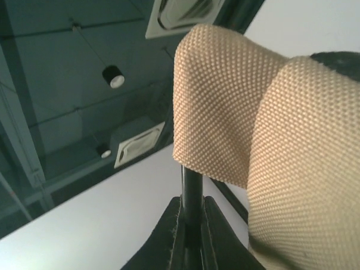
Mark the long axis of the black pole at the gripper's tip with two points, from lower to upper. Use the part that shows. 194,269 and 191,166
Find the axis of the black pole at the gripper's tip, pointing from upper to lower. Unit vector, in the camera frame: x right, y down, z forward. [0.03, 1.00, -0.01]
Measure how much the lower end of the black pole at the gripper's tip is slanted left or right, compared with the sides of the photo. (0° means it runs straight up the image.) 2 degrees right.
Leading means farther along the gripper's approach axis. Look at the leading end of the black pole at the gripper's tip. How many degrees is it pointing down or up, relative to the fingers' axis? 62 degrees up.
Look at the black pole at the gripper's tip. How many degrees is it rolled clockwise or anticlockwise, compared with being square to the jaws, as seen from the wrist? 2 degrees anticlockwise.
